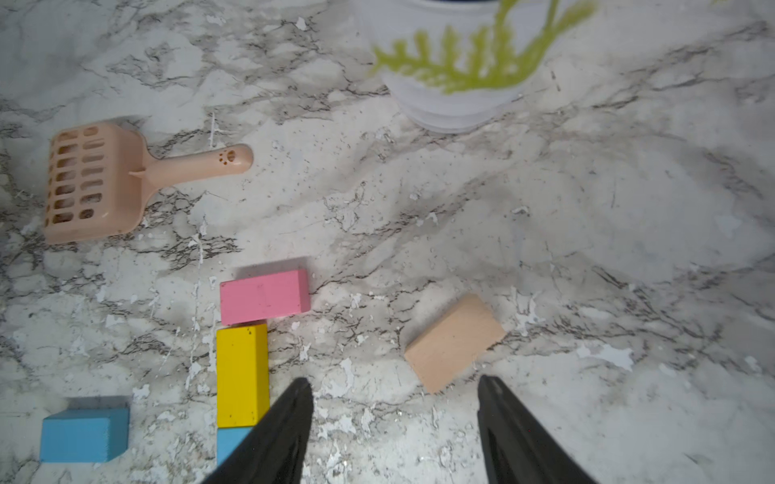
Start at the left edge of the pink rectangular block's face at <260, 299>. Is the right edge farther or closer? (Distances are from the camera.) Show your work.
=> Normal (right, down, forward): x=-0.13, y=-0.12, z=-0.98
Result: closer
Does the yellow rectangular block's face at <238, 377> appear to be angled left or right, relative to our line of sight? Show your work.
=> Normal (right, down, forward): x=-0.11, y=-0.12, z=-0.99
Result: left
